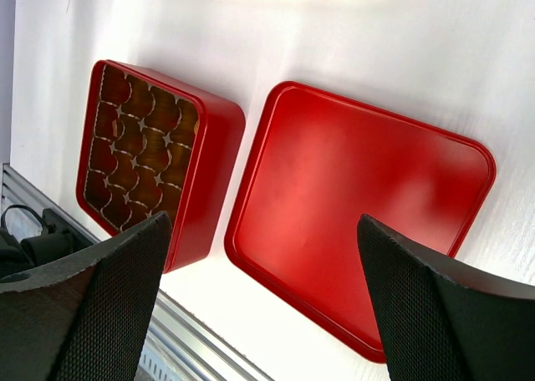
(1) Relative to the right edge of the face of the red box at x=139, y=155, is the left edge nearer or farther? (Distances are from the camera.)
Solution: farther
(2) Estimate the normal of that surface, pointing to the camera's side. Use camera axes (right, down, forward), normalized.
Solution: x=-0.55, y=0.09, z=-0.83
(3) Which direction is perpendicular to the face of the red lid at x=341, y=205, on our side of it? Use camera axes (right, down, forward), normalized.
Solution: x=-0.57, y=0.11, z=-0.82
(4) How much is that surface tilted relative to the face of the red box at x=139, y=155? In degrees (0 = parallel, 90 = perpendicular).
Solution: 2°
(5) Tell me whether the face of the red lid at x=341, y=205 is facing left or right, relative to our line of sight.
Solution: left
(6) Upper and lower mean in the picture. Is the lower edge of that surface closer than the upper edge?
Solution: no
